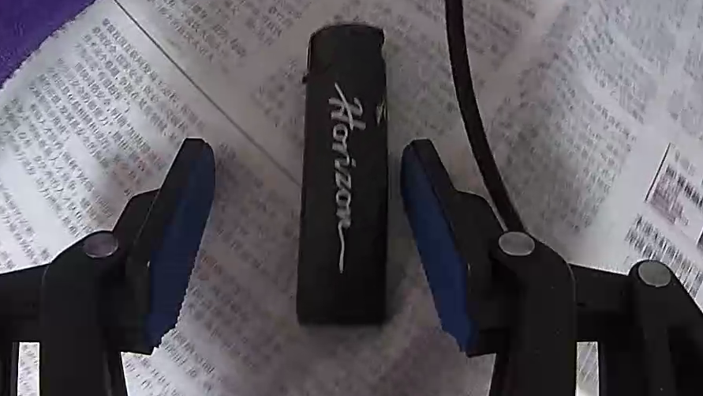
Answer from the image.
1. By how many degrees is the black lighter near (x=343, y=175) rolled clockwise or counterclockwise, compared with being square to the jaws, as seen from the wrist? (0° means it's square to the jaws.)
CW by 4 degrees.
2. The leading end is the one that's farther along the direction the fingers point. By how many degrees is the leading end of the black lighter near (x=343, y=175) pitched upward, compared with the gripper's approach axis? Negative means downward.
46
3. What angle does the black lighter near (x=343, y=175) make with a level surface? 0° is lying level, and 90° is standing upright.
1 degree.
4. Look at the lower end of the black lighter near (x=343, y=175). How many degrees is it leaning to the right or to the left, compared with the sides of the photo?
Left by 2 degrees.
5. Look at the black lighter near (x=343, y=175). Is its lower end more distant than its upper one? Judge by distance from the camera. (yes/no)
No.
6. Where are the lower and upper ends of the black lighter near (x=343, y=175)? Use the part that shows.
(x=337, y=326) and (x=347, y=23)
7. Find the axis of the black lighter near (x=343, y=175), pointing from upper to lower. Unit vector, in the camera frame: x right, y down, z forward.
(-0.02, 0.99, -0.15)
